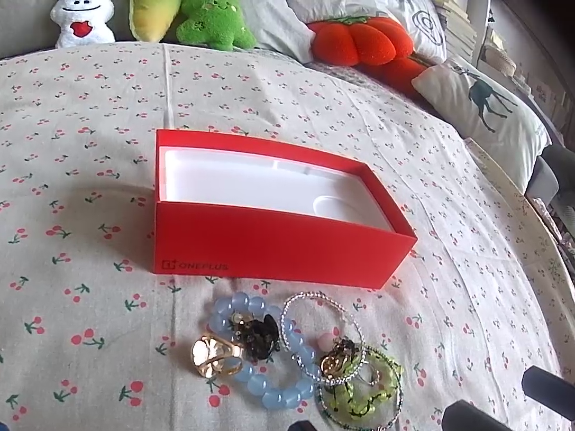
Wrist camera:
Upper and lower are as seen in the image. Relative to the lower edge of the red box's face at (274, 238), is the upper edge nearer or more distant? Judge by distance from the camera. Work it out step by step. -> Normal (right, down, forward): (0.25, 0.63, -0.74)
Result: nearer
